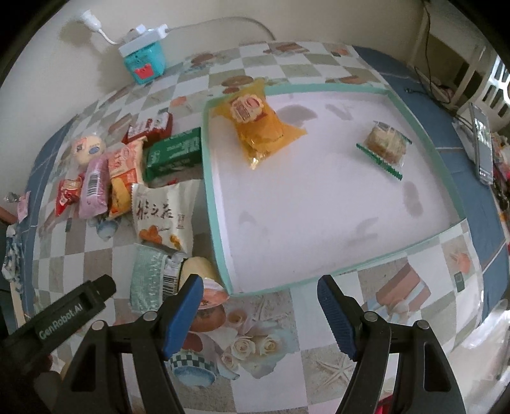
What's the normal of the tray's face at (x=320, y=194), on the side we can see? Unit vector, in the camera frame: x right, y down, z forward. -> x=-0.09, y=-0.38, z=-0.92
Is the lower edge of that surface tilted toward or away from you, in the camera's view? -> toward
